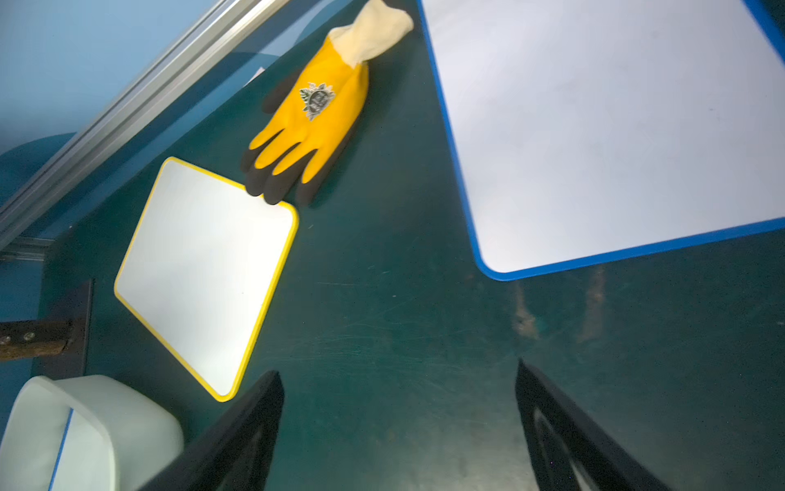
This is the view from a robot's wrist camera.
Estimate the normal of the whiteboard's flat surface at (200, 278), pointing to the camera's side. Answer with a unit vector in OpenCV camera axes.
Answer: x=-0.38, y=-0.18, z=-0.91
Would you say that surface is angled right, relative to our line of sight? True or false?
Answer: False.
